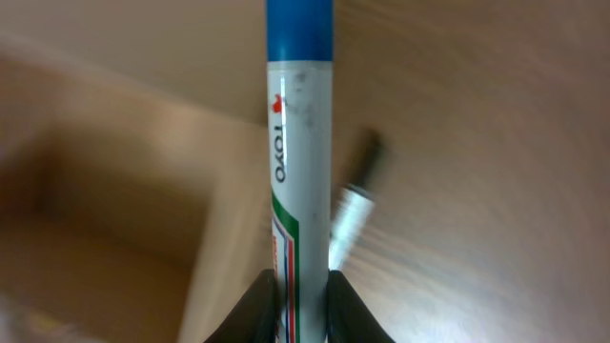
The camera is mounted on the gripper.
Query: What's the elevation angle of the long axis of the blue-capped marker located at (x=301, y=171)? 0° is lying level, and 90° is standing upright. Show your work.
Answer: Ends: lower (x=301, y=342); upper (x=301, y=0)
Axis, upper to lower (right, down, forward): (0.00, 0.98, 0.18)
Up: (-0.12, 0.13, -0.98)
Result: 3°
